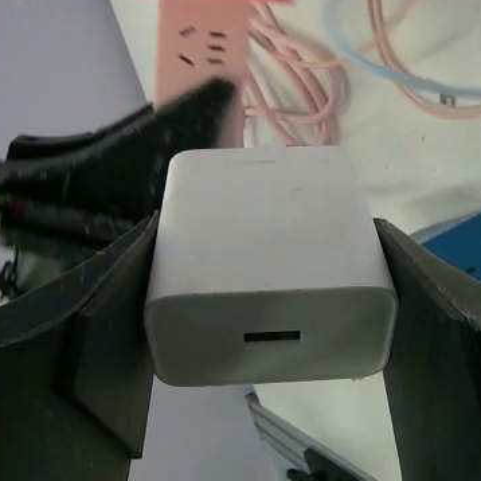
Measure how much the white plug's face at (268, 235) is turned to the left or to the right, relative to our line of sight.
0°.

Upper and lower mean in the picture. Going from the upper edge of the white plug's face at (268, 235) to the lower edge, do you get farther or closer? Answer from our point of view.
Closer.

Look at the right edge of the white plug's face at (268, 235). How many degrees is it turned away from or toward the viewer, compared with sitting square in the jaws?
0°.

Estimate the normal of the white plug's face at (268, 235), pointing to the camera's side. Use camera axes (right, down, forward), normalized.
(-0.03, -0.78, -0.62)

